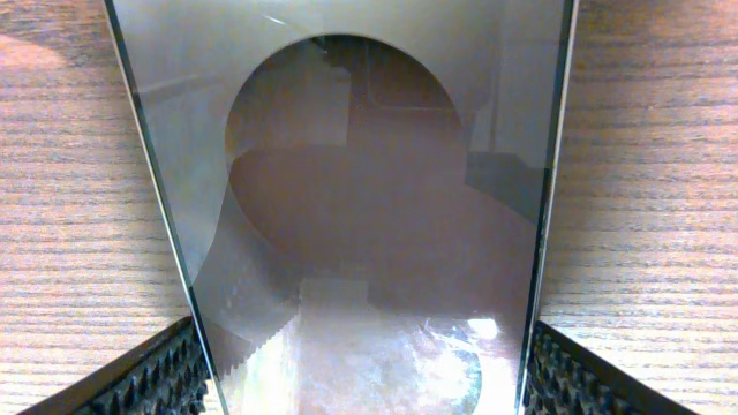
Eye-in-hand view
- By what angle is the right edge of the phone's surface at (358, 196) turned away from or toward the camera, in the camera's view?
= toward the camera by 4°
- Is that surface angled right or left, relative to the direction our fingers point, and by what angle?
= left by 2°
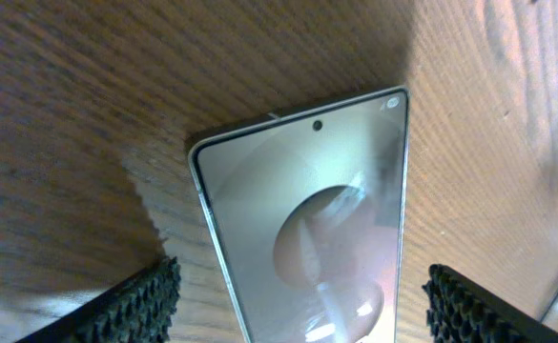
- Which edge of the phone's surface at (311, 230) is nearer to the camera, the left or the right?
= the left edge
